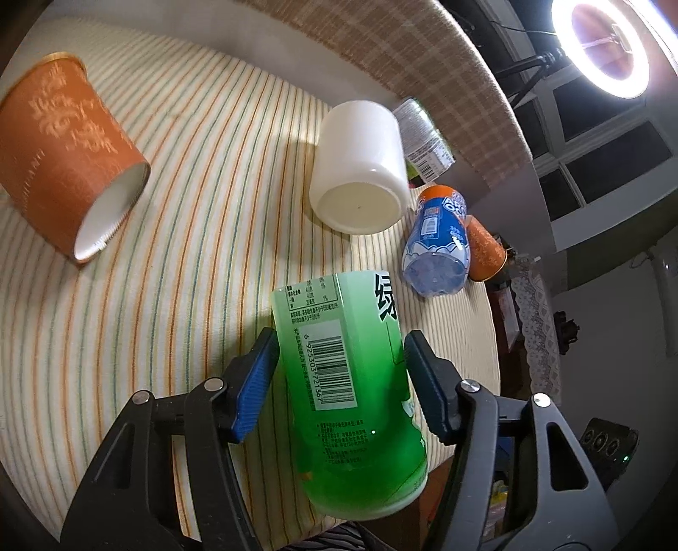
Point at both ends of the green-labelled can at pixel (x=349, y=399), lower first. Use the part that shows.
(x=368, y=519) and (x=331, y=274)
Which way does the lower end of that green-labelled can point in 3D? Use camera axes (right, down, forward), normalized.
(0.14, 0.96, -0.23)
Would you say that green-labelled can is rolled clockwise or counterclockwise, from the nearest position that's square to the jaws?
counterclockwise
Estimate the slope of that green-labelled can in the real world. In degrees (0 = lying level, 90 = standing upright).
3°
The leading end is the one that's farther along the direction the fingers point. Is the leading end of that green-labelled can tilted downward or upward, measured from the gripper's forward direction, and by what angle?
upward by 60°
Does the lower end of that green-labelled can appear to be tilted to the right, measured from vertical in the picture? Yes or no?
yes
